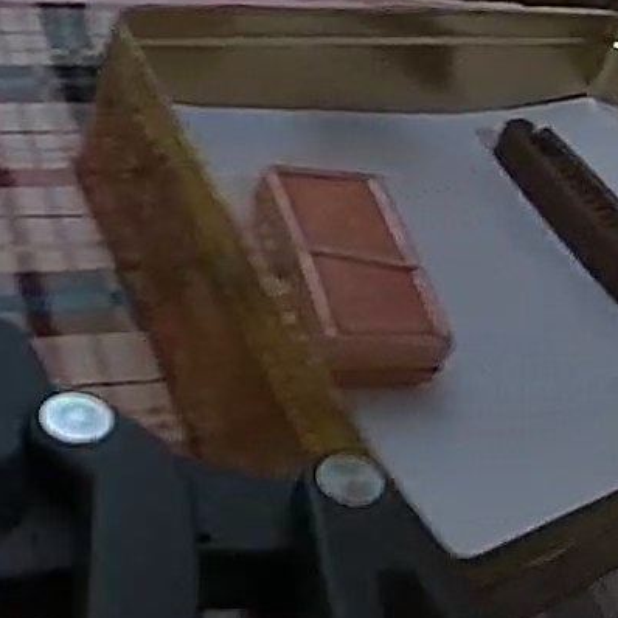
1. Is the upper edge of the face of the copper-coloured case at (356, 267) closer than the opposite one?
No
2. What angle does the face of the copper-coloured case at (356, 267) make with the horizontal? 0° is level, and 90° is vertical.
0 degrees
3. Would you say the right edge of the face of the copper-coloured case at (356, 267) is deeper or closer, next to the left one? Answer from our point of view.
Deeper
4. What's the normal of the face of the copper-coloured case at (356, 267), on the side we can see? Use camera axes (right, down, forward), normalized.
x=0.38, y=-0.69, z=-0.61
